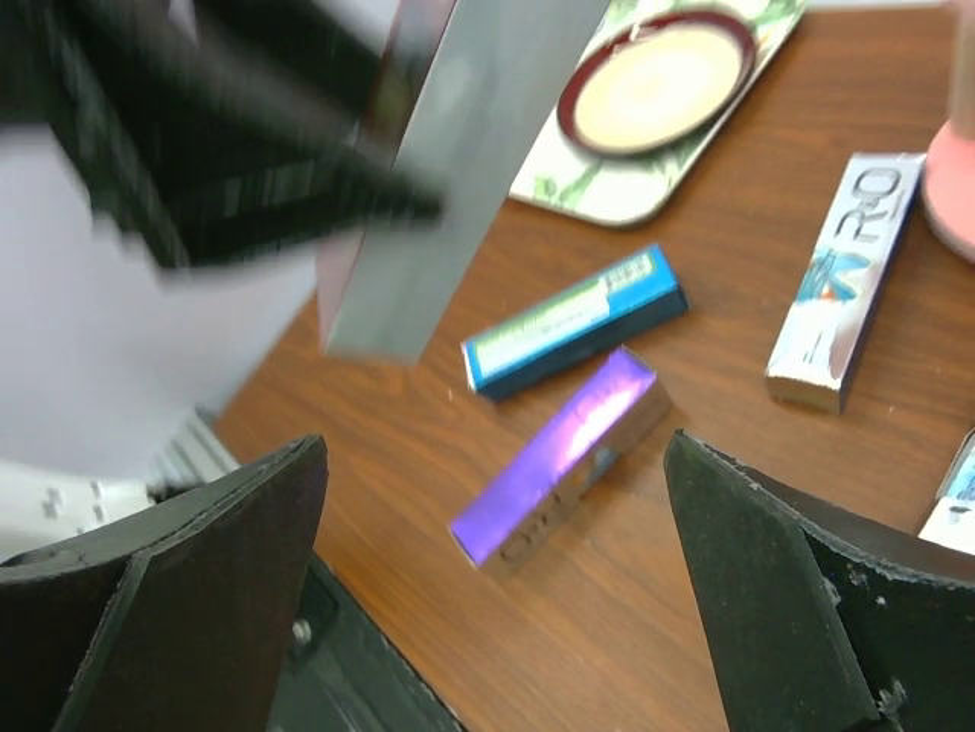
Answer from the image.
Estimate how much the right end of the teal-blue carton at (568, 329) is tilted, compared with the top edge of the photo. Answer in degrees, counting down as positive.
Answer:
-27
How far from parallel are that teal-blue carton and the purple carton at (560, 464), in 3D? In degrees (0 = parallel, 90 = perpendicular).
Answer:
27 degrees
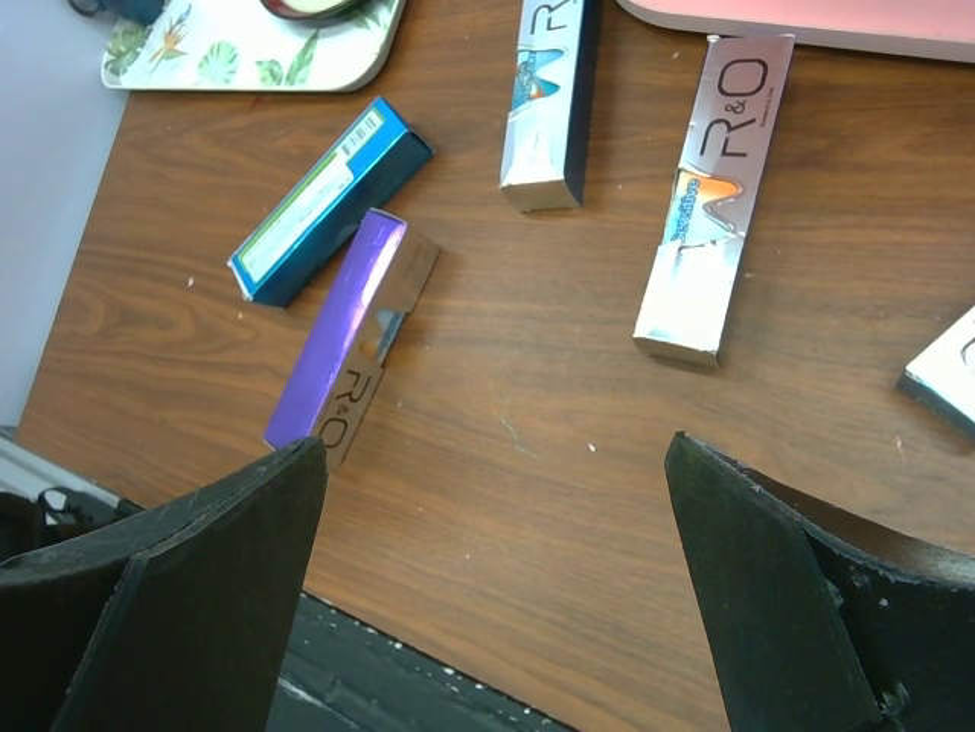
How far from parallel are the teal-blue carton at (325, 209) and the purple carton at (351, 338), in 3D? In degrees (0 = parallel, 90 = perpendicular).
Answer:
27 degrees
